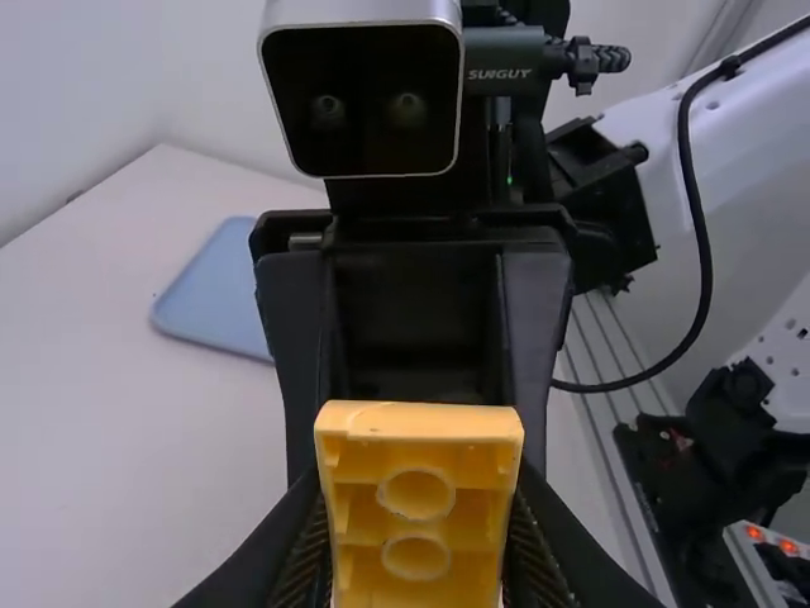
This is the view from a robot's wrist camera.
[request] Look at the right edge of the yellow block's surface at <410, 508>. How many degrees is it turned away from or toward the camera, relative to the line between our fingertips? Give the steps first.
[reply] Normal (right, down, forward): x=-0.03, y=0.40, z=-0.92
Line between the fingertips: x=1.00, y=-0.01, z=-0.03
Result: toward by 1°
